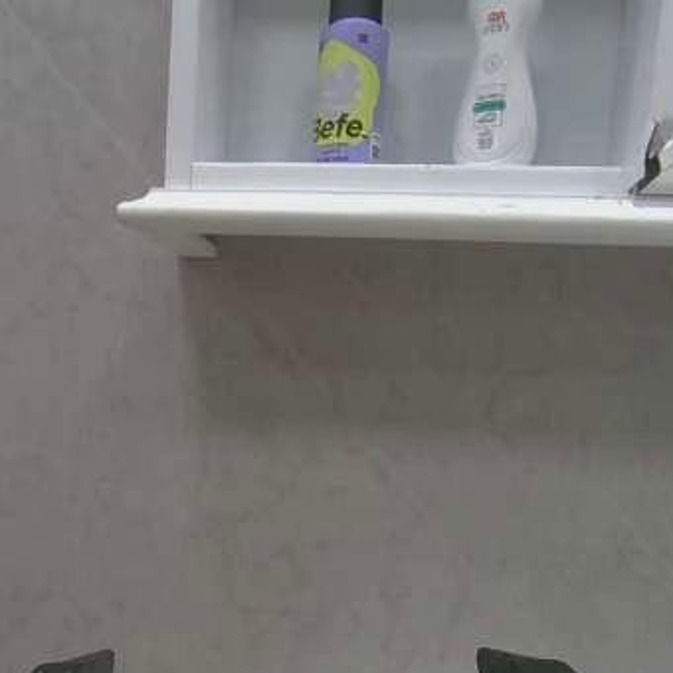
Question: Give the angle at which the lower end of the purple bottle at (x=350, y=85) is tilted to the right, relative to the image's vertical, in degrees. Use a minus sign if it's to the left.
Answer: -3

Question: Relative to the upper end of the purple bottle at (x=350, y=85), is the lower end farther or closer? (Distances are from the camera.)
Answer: Closer.

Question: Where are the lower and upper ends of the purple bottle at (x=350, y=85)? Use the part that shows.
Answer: (x=346, y=163) and (x=354, y=0)

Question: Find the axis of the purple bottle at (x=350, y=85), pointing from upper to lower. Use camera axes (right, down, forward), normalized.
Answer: (-0.04, 1.00, -0.08)

